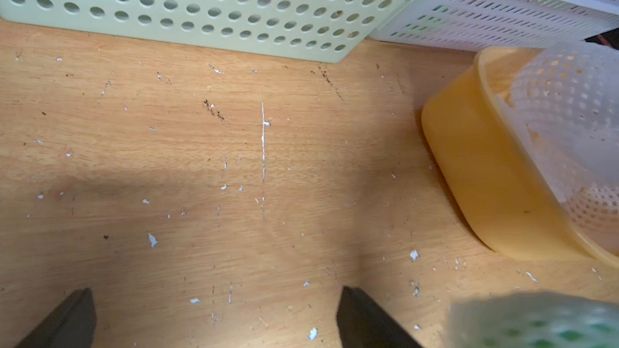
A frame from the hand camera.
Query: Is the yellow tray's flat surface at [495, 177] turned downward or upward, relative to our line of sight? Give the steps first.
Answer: Normal (right, down, forward): (-0.84, 0.19, -0.50)
Result: Down
